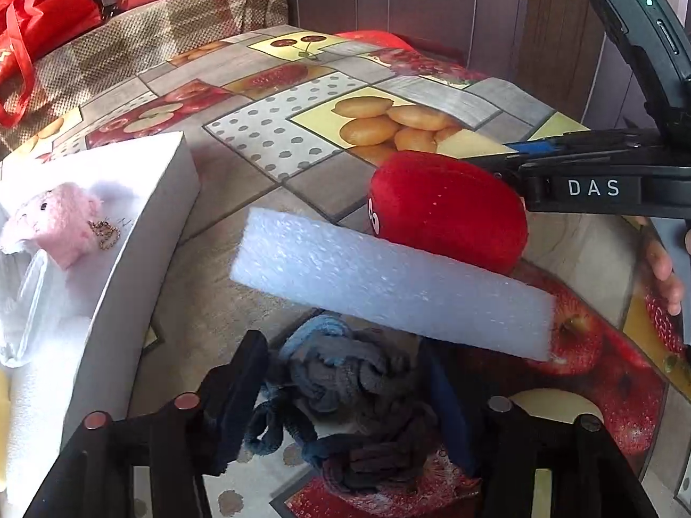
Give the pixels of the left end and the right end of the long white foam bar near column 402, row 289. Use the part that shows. column 237, row 243 and column 565, row 331
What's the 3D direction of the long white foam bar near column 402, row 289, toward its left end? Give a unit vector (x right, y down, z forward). [-0.95, -0.25, 0.17]
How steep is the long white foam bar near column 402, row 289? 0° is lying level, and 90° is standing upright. 2 deg
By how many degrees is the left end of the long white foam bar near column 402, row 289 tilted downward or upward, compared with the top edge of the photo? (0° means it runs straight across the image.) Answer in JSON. {"direction": "up", "degrees": 15}
